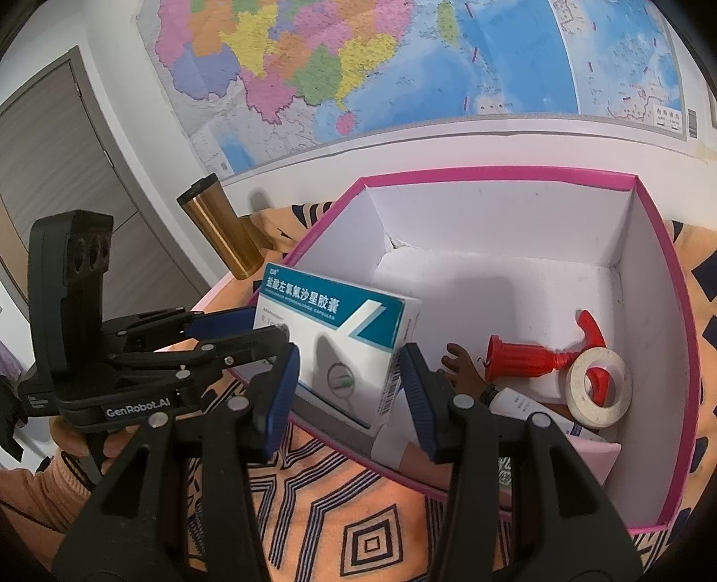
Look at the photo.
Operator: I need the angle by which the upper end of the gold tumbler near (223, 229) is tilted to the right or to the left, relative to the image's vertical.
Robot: 34° left.
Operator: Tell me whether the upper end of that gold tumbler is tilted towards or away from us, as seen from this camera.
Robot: Towards.
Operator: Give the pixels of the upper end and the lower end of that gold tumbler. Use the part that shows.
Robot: (193, 183) and (254, 273)
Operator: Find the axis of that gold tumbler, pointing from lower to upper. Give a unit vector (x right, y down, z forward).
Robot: x=-0.33, y=-0.69, z=-0.65
